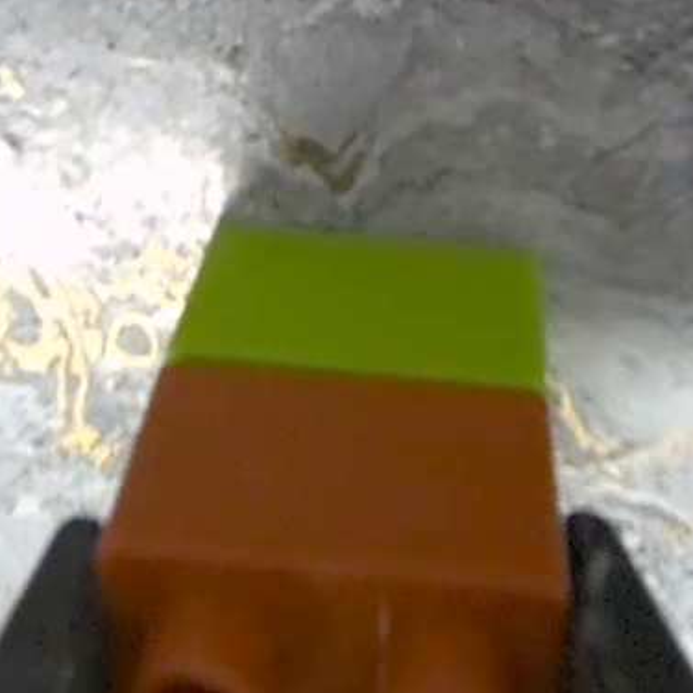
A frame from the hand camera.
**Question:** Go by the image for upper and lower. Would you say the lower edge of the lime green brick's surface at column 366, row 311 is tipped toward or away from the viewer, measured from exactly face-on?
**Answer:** toward the viewer

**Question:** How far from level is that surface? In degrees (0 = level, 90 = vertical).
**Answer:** 88°

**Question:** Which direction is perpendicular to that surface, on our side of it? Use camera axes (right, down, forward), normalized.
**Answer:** x=0.06, y=-0.83, z=-0.55

